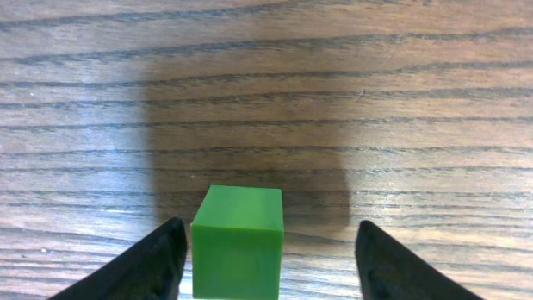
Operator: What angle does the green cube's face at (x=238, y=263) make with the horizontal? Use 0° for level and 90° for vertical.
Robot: 0 deg
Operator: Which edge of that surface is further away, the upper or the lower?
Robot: the lower edge
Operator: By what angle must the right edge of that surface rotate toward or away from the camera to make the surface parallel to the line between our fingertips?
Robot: turn it 2 deg toward the camera
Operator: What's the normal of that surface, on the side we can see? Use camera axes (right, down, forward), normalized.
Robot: x=0.01, y=0.25, z=-0.97
